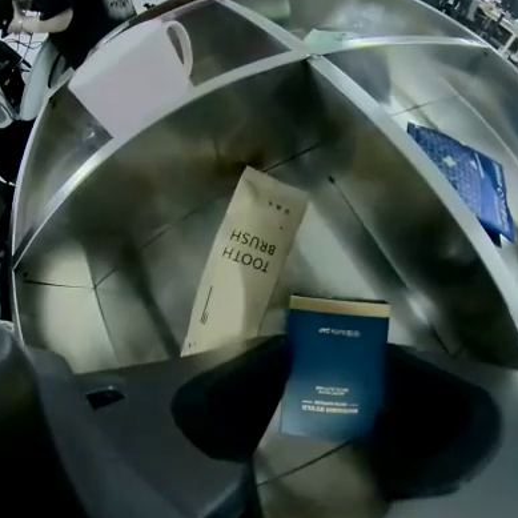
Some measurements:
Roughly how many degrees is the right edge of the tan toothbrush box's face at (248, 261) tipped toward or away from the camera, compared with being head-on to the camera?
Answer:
toward by 4°
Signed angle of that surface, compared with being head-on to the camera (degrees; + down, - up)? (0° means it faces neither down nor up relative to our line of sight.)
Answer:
-5
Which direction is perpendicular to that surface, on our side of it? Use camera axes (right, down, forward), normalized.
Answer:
(-0.02, -0.11, -0.99)
